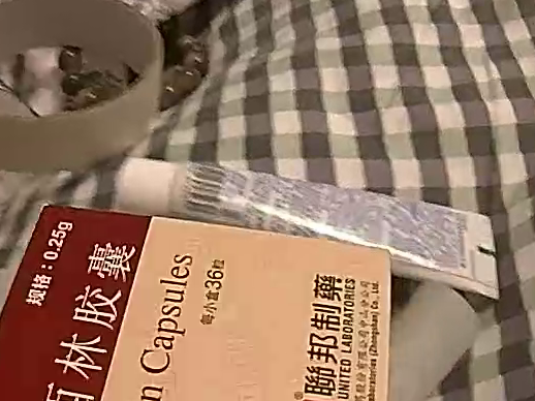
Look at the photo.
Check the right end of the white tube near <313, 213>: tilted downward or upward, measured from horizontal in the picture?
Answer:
Downward.
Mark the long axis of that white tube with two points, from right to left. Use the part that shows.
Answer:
<505, 258> and <118, 173>
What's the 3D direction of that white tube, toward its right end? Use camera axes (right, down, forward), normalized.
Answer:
(0.98, 0.20, 0.04)
